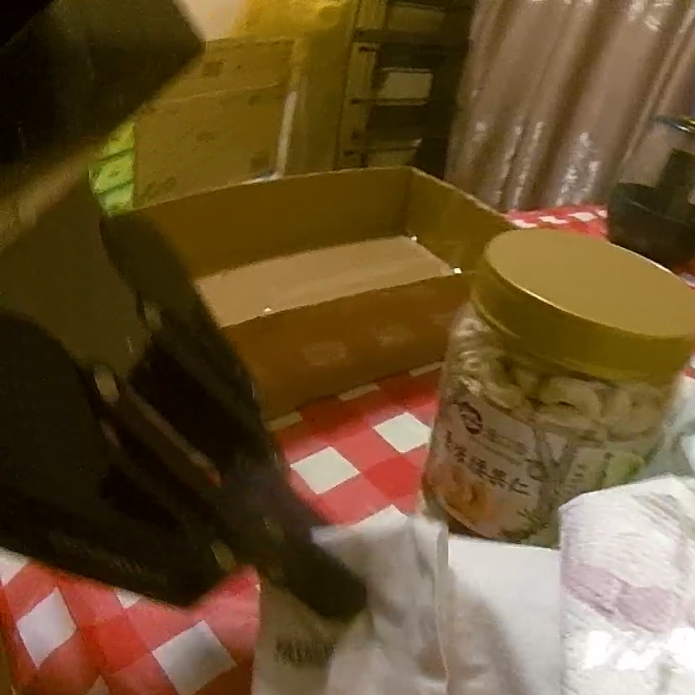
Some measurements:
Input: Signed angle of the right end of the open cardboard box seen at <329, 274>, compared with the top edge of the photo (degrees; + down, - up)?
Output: -11
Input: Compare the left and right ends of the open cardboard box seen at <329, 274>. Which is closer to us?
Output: Left
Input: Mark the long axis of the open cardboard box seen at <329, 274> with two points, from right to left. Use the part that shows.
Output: <459, 253> and <201, 305>
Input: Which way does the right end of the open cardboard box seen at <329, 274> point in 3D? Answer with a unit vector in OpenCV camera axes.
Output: [0.87, -0.20, 0.44]
